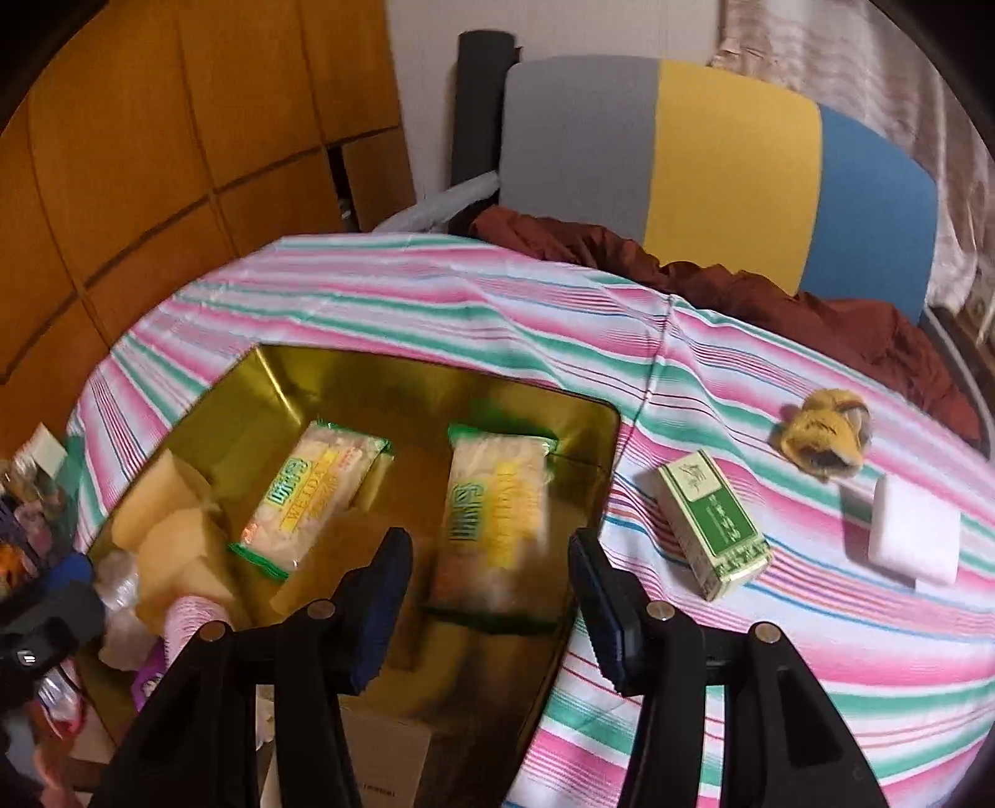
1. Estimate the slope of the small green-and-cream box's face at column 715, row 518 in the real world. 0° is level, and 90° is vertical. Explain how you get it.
Normal (right, down, forward): [-0.29, -0.70, -0.65]
Up: [-0.09, -0.69, -0.71]
Result: 12 degrees
